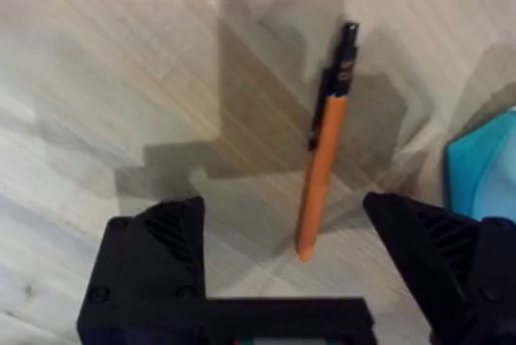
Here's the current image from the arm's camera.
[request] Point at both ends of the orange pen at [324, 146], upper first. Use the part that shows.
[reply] [347, 22] and [302, 260]
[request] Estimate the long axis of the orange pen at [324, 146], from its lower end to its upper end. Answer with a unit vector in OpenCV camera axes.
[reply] [0.07, -0.86, -0.50]
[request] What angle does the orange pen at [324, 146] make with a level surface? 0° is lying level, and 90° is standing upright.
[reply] 0 deg.
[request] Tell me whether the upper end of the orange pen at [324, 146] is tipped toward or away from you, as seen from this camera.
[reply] Toward me.
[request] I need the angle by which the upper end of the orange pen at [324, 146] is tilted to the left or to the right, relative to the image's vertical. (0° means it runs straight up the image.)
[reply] 11 deg to the right.
